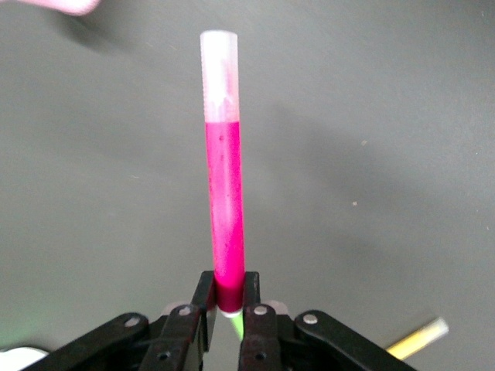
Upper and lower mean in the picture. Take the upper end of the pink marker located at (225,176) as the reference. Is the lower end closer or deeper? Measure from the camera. deeper
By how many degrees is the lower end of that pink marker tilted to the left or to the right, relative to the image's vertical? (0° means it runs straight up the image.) 3 degrees right
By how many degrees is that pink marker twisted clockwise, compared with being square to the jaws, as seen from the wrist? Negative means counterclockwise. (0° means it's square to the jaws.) -1
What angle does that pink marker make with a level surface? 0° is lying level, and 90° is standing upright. 10 degrees
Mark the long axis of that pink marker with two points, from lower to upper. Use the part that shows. (232,316) and (217,31)
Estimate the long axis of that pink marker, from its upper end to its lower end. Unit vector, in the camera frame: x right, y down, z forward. [0.04, 0.98, 0.19]
